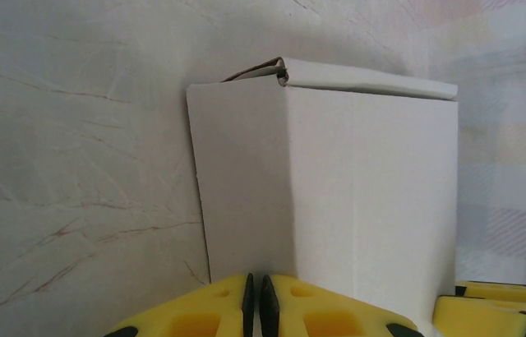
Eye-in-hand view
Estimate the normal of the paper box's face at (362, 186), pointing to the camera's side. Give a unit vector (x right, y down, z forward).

(0.67, 0.07, -0.74)

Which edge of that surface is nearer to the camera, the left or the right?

Left.

